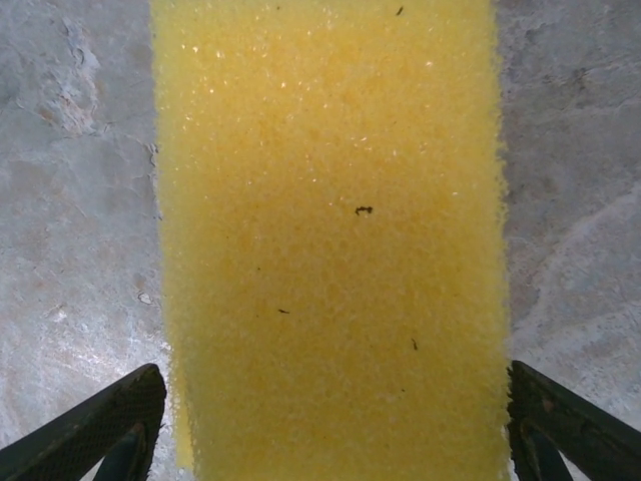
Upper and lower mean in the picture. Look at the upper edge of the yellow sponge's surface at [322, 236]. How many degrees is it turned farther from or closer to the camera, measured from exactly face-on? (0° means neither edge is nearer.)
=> 4 degrees closer to the camera.
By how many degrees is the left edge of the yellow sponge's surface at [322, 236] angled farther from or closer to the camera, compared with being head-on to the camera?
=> 2 degrees farther from the camera.
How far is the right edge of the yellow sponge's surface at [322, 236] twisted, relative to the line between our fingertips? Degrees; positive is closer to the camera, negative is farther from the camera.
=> 1
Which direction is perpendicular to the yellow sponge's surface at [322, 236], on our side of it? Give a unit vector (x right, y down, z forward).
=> (-0.04, 0.07, -1.00)
